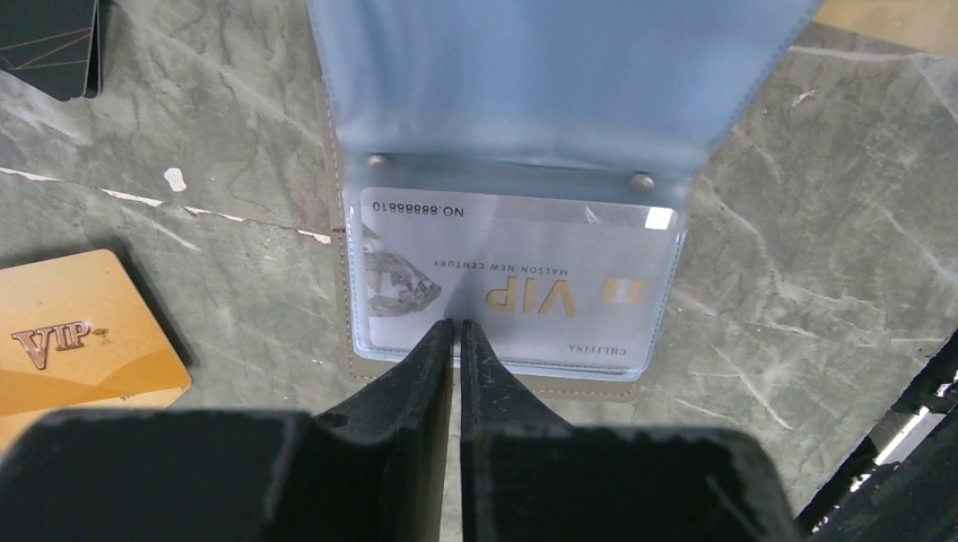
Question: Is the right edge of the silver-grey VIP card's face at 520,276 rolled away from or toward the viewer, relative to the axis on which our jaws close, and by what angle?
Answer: Toward by 2 degrees

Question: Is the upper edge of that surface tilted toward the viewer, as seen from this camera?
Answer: Yes

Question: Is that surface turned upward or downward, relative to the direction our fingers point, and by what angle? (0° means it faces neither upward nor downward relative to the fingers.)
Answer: Up by 23 degrees

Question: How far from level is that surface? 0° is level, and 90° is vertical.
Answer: 1 degree

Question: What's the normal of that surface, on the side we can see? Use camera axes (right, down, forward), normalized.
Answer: [-0.04, 0.46, -0.89]

